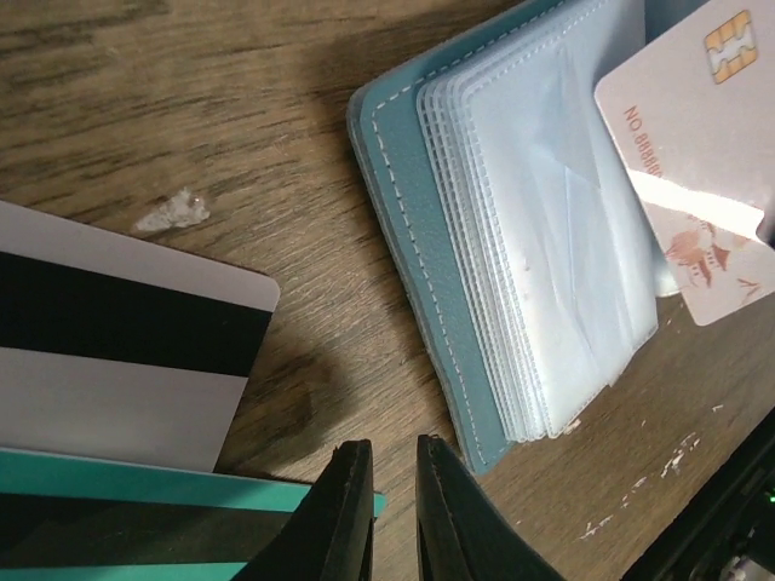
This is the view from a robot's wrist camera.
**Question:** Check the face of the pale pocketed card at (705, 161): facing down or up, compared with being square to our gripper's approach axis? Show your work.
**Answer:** Normal (right, down, forward): [0.05, 0.58, -0.82]
Fingers: [0.01, -0.41, 0.91]
Result: down

